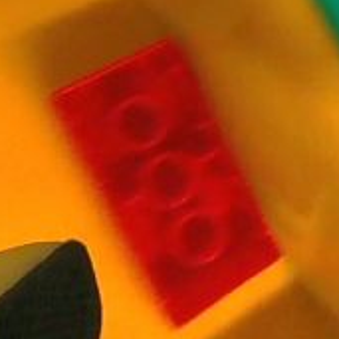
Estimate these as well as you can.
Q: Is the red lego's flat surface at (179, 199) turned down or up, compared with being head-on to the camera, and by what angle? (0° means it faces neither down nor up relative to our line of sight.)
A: 1° up
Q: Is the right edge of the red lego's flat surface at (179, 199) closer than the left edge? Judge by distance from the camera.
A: No
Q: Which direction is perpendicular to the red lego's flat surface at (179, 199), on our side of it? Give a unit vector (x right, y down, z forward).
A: x=0.18, y=-0.05, z=-0.98
